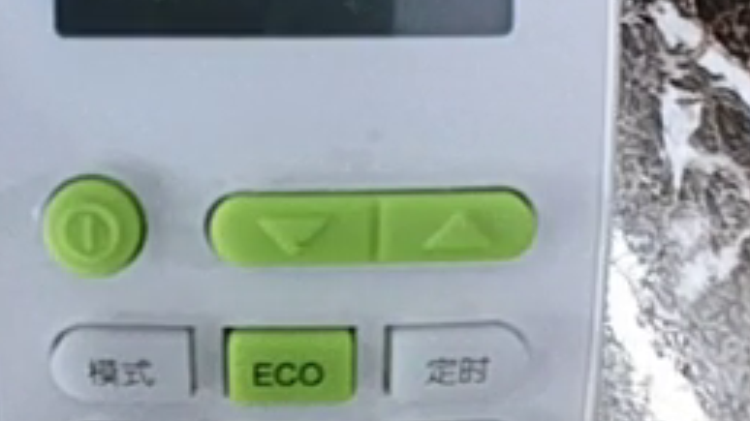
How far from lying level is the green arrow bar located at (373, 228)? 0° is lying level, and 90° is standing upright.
45°
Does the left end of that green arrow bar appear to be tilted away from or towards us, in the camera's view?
towards
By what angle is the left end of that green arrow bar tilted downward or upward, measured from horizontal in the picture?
1° down
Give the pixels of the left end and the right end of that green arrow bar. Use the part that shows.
(210, 230) and (536, 223)
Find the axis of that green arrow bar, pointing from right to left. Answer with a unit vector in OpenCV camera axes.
(-0.99, 0.01, -0.15)
